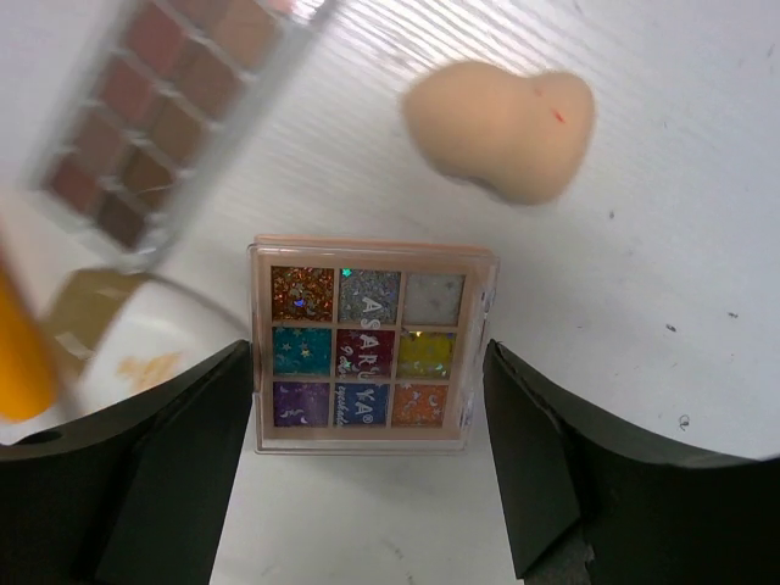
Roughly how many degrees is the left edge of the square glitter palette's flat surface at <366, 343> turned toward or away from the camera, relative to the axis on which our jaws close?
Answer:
Toward the camera by 5 degrees.
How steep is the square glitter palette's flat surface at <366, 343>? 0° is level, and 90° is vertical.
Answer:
9 degrees.
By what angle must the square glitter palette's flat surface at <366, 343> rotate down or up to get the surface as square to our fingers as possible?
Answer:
Turn it down by 31 degrees.
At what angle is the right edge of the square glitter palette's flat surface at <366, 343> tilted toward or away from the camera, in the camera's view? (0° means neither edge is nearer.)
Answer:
Away from the camera by 2 degrees.
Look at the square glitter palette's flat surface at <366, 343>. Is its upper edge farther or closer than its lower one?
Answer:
Closer.
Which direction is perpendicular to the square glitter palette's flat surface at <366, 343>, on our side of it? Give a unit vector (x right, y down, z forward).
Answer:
x=0.08, y=0.32, z=-0.94
